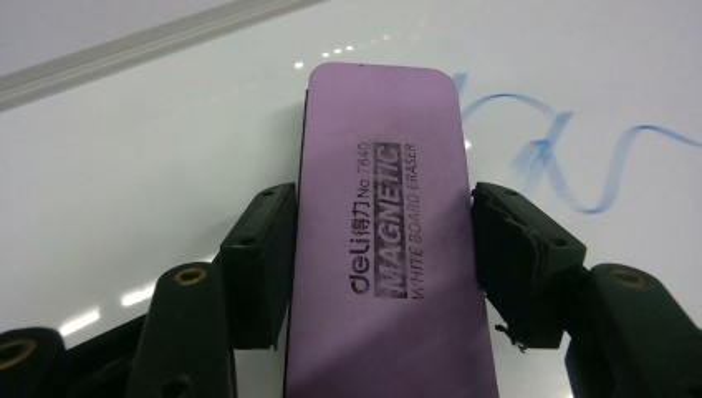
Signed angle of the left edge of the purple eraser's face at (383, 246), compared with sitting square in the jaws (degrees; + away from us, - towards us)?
-3

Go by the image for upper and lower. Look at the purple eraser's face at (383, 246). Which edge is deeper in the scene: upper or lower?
Upper.

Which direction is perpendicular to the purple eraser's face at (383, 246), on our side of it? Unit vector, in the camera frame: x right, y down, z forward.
x=0.05, y=-0.41, z=-0.91

